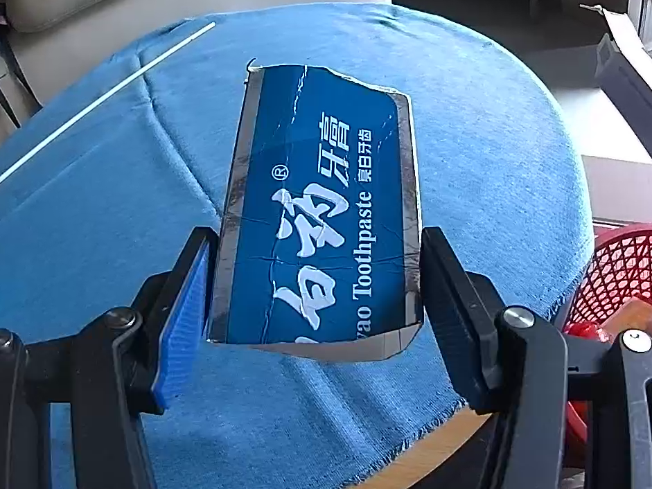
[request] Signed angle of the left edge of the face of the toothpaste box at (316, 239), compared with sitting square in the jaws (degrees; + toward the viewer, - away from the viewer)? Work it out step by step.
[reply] Normal (right, down, forward): [0.12, -0.29, -0.95]
Line between the fingertips: [1.00, 0.00, 0.05]
Result: 4
